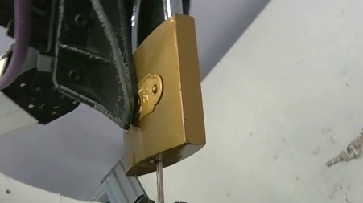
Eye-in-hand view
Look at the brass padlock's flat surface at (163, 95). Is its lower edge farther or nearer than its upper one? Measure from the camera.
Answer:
Nearer
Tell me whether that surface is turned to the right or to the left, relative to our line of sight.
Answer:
Left
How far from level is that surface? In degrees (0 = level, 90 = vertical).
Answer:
23 degrees
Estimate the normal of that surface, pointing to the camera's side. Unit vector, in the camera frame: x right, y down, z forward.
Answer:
[-0.82, -0.15, -0.56]
